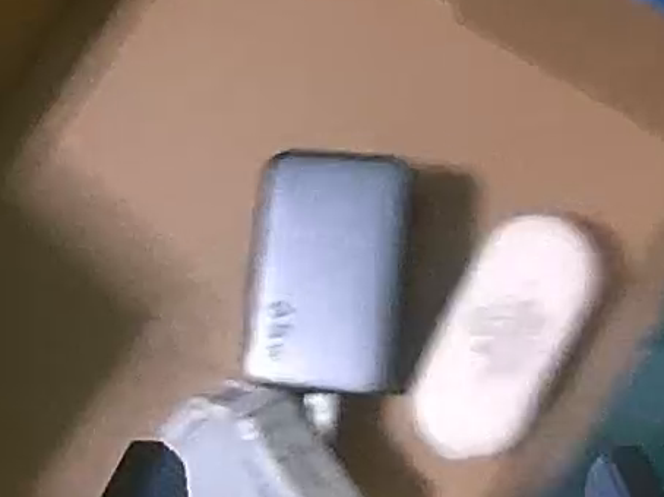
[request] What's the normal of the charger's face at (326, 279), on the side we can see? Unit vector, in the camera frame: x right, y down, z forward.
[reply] [-0.21, -0.15, -0.97]
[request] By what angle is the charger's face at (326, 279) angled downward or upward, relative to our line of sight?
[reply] 7° up
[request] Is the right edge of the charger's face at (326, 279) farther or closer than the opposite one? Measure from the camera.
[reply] closer
